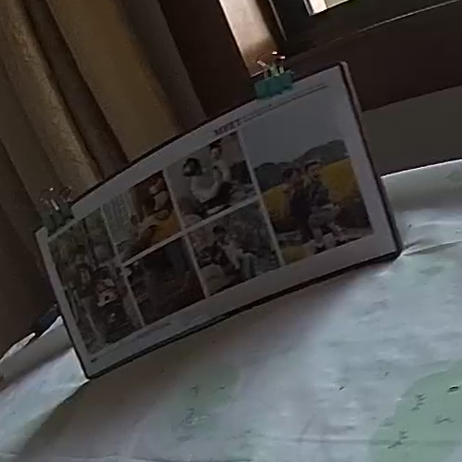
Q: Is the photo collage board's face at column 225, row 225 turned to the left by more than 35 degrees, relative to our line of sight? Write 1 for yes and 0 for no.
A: 0
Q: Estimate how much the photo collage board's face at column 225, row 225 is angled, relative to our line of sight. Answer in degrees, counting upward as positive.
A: -4
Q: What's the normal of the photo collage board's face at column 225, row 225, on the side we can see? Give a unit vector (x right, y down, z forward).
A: x=-0.42, y=0.08, z=-0.90
